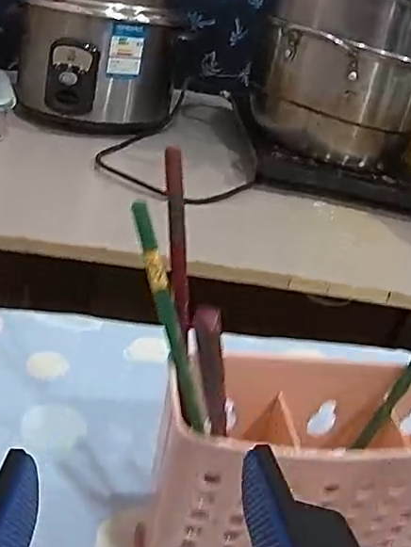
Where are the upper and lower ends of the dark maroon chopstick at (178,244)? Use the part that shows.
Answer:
(171,146) and (184,342)
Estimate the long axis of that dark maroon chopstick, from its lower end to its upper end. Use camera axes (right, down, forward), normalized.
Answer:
x=-0.06, y=-0.99, z=-0.12
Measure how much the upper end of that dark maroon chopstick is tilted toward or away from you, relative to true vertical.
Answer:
away from me by 24 degrees
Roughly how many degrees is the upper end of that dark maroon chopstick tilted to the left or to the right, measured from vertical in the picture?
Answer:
to the left by 4 degrees
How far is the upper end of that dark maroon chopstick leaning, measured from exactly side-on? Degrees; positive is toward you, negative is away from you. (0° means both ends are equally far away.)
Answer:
4
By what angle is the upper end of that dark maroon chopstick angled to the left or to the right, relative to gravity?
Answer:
to the left by 15 degrees
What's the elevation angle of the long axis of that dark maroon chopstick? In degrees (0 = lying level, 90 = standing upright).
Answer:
63 degrees
